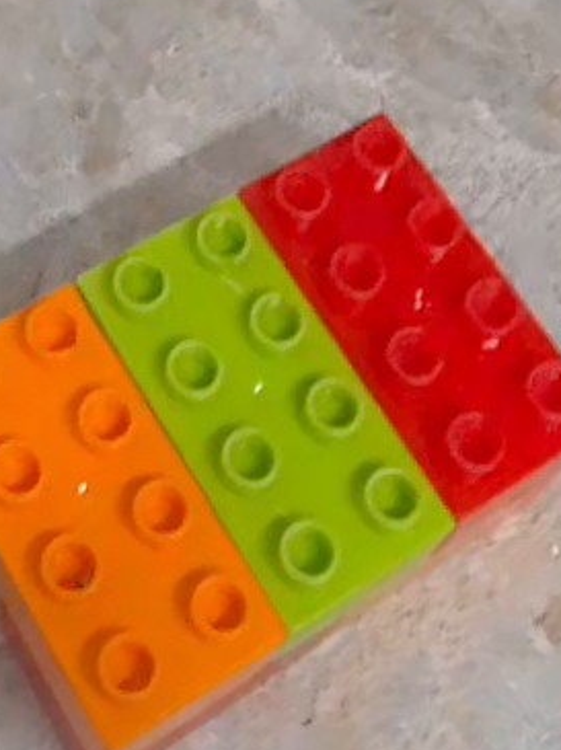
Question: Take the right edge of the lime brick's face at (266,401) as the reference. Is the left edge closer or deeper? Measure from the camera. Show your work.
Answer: Normal (right, down, forward): (0.15, -0.38, -0.91)
Result: closer

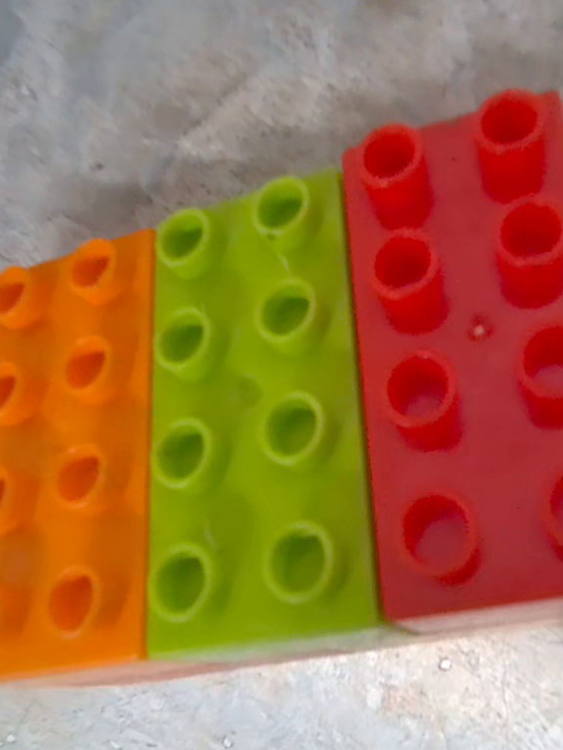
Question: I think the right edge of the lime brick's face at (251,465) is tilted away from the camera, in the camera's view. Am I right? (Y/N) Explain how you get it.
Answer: Normal (right, down, forward): (-0.42, -0.32, -0.85)
Result: N

